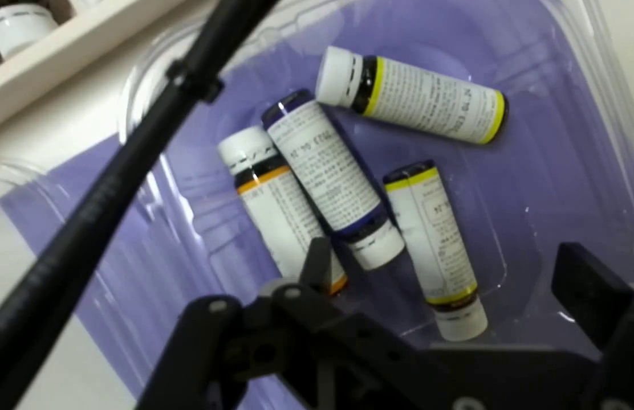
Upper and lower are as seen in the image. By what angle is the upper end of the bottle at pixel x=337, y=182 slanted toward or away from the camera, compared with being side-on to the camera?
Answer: 4 degrees toward.
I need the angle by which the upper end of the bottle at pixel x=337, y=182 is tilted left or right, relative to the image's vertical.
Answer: 32 degrees left.
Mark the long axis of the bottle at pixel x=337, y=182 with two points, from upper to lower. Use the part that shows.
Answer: x=284, y=97 and x=387, y=262
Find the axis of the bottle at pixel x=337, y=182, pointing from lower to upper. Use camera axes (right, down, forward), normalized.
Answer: x=-0.53, y=-0.84, z=-0.08
